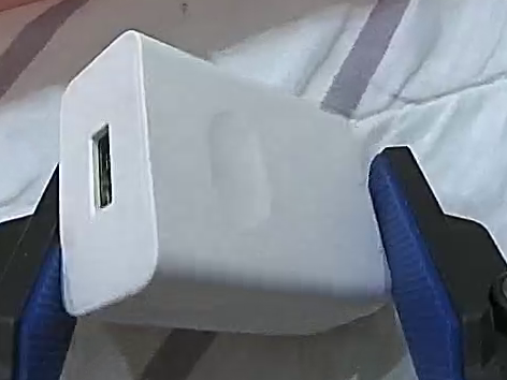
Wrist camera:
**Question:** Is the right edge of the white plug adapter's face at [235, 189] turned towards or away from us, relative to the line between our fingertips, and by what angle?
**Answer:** away by 38 degrees

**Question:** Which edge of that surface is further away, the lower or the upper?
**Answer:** upper

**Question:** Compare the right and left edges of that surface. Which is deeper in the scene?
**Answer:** right

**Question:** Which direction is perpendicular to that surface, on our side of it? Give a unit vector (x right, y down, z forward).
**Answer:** (0.65, -0.39, -0.66)

